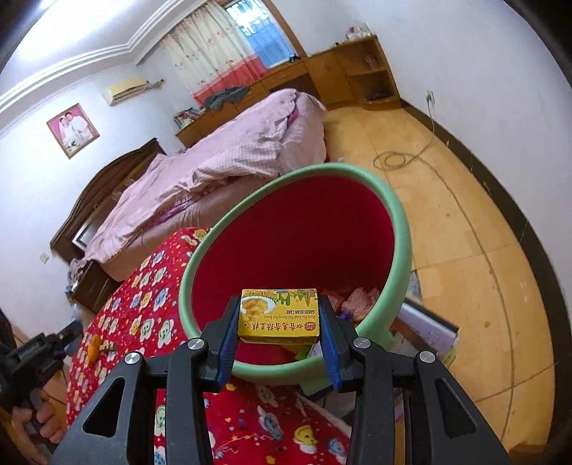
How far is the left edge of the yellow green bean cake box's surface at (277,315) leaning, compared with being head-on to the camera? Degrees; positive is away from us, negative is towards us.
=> 5
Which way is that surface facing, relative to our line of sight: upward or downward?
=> Up.
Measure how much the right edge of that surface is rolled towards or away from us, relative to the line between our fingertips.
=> 4° towards.
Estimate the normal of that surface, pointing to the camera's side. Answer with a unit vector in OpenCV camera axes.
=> [-0.04, -0.68, -0.73]
